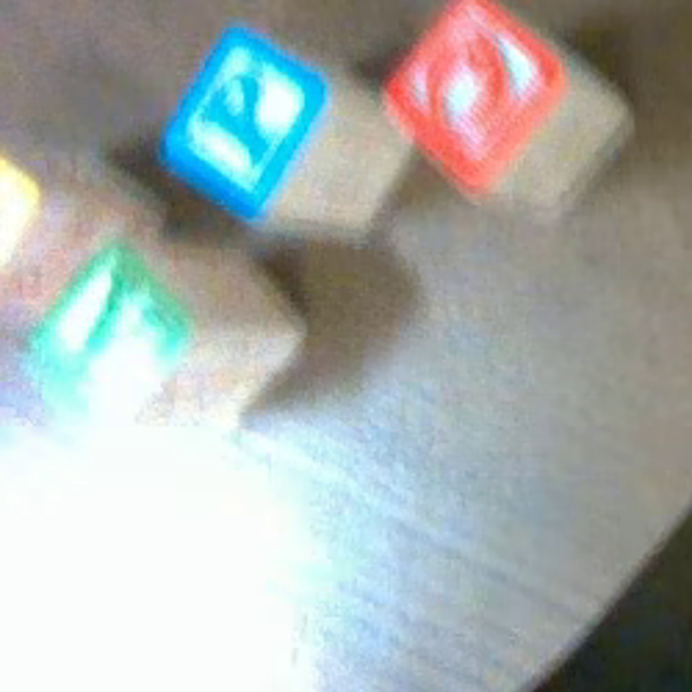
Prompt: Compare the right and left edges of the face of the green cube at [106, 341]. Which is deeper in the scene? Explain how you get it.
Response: Normal (right, down, forward): [-0.65, -0.01, -0.76]
Result: Left

